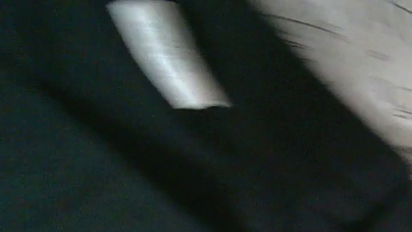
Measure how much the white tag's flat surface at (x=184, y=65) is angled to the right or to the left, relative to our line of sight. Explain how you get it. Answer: Normal (right, down, forward): (-0.41, 0.08, -0.91)
Result: Left by 27°.
